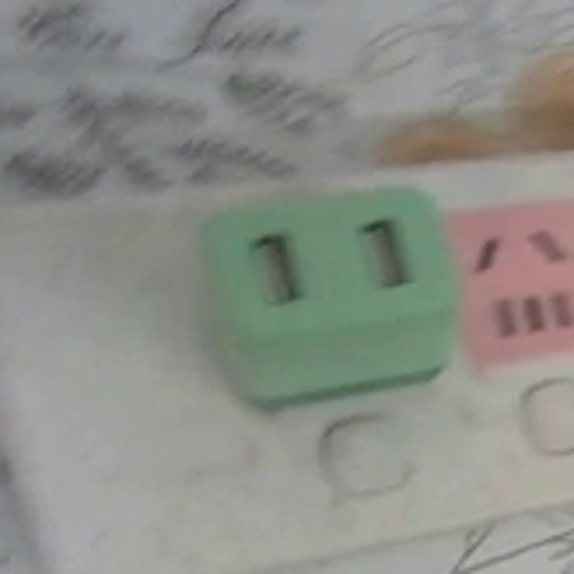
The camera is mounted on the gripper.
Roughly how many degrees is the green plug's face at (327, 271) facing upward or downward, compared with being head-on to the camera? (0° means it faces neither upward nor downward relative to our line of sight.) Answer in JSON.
{"direction": "up", "degrees": 19}
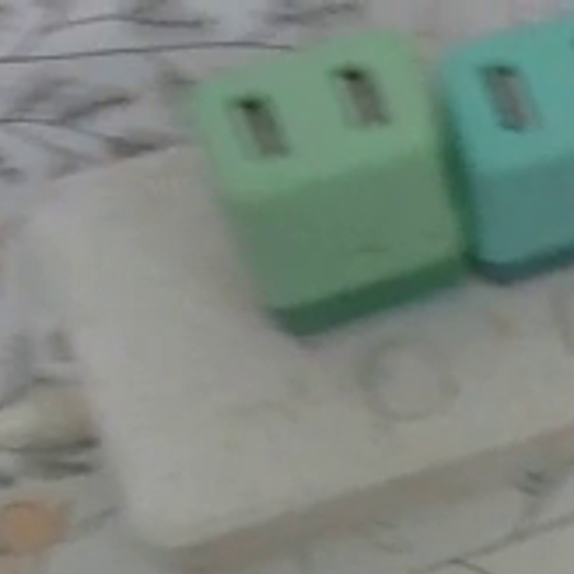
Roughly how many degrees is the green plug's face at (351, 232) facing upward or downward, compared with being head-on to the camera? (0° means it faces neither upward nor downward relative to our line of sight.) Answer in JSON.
{"direction": "down", "degrees": 53}
